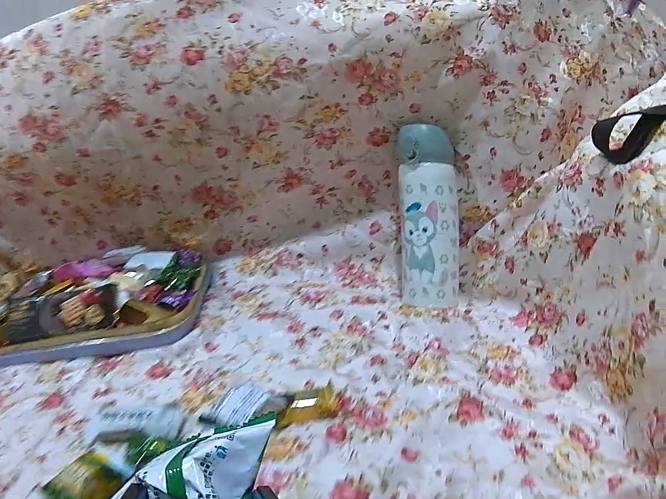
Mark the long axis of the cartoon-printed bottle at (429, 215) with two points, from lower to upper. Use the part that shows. (431, 308) and (420, 123)
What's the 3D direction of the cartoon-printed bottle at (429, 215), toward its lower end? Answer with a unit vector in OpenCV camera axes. (0.05, 1.00, 0.07)
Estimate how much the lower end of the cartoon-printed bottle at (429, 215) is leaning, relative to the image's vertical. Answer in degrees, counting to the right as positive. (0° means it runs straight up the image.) 4
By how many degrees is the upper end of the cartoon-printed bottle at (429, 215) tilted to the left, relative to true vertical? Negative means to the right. 4
